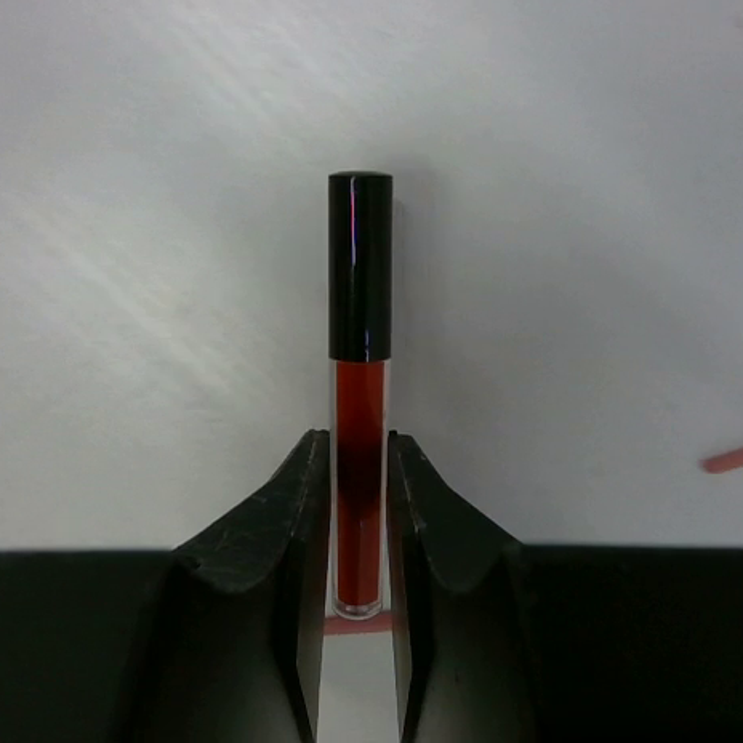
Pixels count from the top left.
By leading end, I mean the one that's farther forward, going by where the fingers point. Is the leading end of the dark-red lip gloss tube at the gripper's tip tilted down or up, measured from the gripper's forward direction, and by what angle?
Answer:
56 degrees up
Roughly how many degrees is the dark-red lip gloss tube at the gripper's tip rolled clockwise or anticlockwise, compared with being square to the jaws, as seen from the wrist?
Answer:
1 degree clockwise
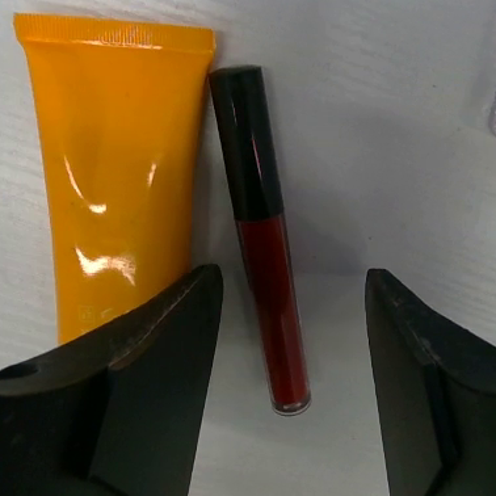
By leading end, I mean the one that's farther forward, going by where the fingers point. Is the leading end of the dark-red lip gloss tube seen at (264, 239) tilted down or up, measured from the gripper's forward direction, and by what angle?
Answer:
61 degrees up
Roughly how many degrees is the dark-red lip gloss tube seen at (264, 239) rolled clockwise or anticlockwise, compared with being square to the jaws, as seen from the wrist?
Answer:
9 degrees anticlockwise
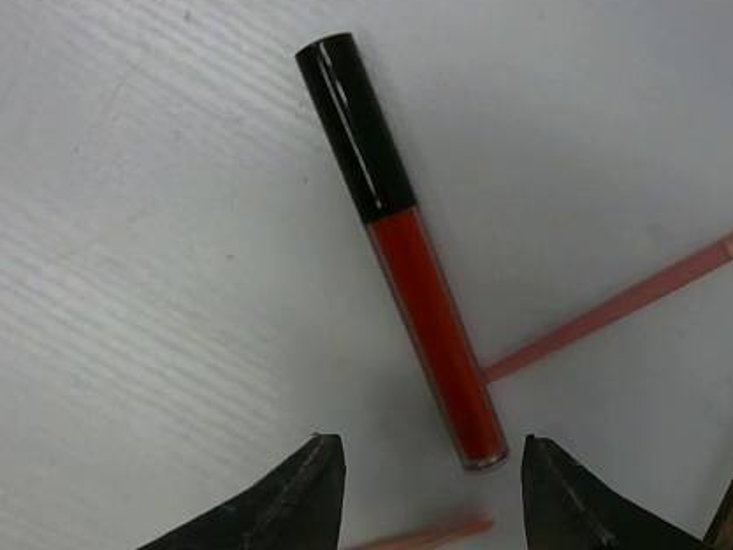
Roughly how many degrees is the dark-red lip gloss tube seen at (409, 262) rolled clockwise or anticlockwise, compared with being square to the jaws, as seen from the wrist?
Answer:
22 degrees anticlockwise
